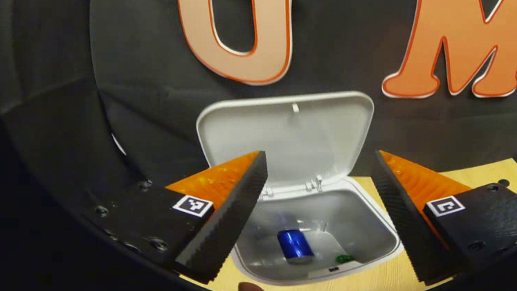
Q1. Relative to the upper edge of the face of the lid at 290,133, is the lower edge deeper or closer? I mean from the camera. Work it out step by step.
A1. Normal (right, down, forward): (0.15, 0.72, -0.68)
Result: deeper

